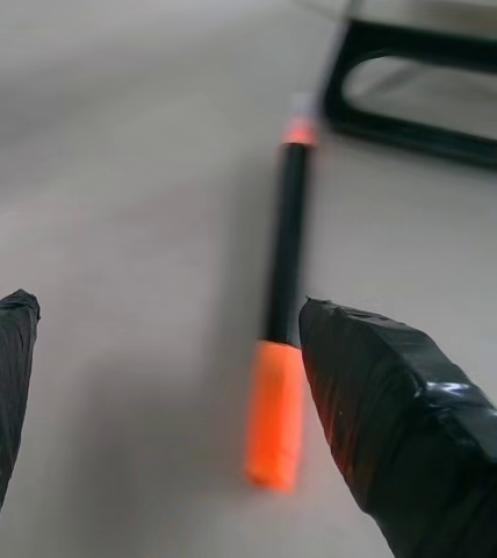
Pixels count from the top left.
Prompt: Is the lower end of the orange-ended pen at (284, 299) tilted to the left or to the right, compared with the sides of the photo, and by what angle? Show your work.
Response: Ends: lower (267, 488); upper (298, 111)
Result: 5° to the left.

